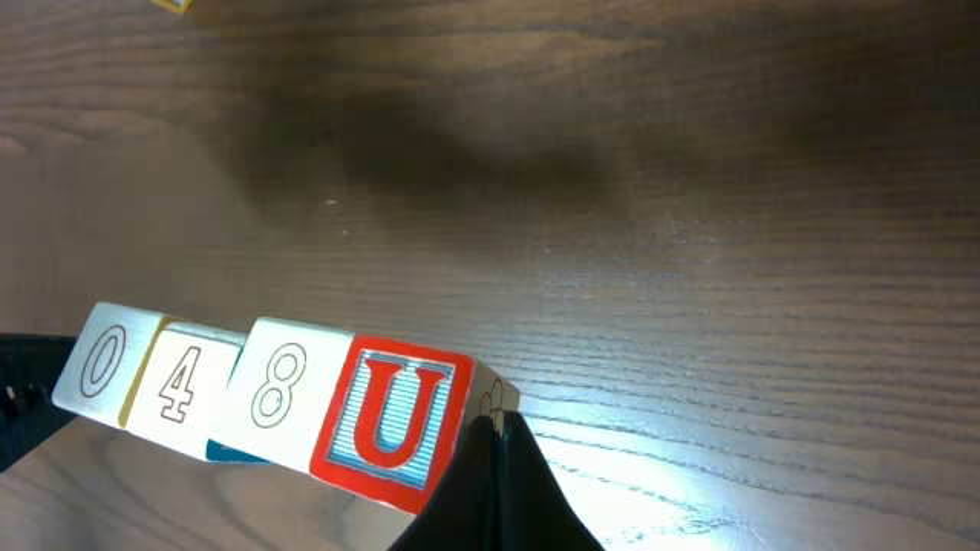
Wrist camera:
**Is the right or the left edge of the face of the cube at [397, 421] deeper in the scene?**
left

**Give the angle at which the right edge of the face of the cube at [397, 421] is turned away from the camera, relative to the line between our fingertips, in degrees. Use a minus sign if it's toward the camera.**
-19

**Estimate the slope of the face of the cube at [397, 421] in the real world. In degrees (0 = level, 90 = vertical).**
24°

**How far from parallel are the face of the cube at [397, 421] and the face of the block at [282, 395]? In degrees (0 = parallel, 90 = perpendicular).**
4°

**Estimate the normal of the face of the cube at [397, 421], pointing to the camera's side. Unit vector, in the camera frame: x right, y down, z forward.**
x=-0.32, y=-0.36, z=-0.88

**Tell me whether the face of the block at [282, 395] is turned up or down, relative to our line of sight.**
up

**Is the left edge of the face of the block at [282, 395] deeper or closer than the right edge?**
deeper

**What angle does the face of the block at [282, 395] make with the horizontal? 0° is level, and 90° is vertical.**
23°

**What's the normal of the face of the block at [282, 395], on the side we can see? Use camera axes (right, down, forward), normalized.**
x=-0.38, y=-0.35, z=-0.86

